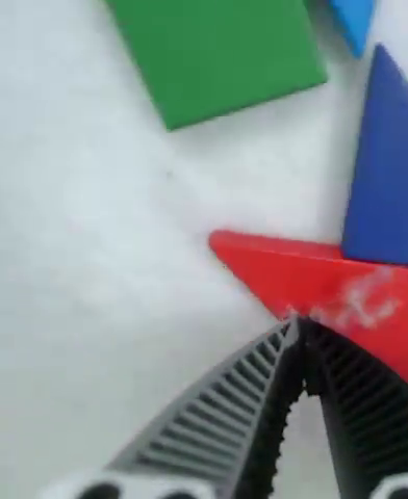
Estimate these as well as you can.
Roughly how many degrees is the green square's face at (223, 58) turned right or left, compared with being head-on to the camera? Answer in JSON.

{"direction": "left", "degrees": 8}

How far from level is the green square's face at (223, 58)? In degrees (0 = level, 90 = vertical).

1°

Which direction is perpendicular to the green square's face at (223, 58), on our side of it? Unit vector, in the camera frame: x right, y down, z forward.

x=-0.17, y=0.40, z=-0.90

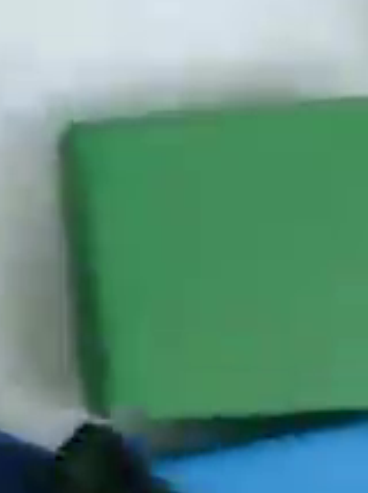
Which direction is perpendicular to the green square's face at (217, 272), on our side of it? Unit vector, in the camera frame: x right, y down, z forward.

x=0.37, y=-0.04, z=-0.93

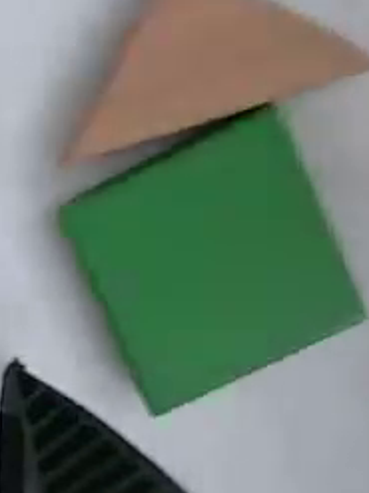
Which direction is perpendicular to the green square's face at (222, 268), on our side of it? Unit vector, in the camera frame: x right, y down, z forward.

x=0.20, y=0.14, z=-0.97

